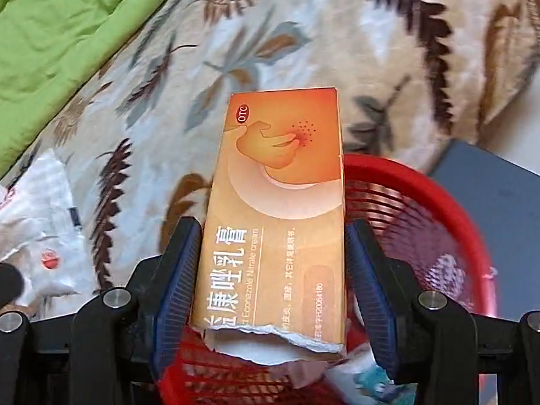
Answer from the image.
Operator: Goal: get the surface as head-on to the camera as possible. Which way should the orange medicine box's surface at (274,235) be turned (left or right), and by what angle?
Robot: turn it right by 5°
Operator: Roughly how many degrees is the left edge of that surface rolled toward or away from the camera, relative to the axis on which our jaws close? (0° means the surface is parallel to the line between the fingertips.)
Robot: away from the camera by 5°
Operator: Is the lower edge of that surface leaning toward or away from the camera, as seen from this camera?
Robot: toward the camera
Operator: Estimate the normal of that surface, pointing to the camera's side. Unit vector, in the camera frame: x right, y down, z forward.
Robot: (-0.09, -0.49, -0.87)
